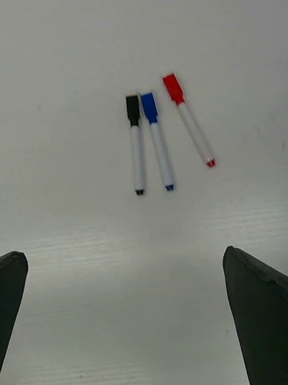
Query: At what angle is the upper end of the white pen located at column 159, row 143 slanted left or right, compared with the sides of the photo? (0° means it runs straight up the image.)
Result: Left by 14 degrees.
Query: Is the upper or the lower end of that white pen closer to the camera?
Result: Lower.
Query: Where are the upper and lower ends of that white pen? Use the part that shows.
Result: column 146, row 93 and column 171, row 190
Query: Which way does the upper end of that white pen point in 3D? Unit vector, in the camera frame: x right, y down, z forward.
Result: [-0.24, -0.96, 0.15]
